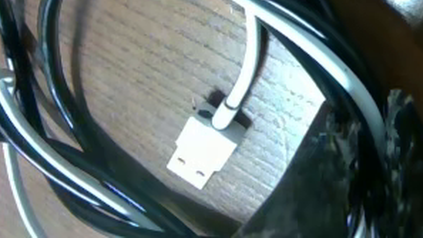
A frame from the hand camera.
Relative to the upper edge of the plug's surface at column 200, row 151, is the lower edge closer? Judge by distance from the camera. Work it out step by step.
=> Normal (right, down, forward): (-0.58, 0.58, -0.57)
Result: Nope
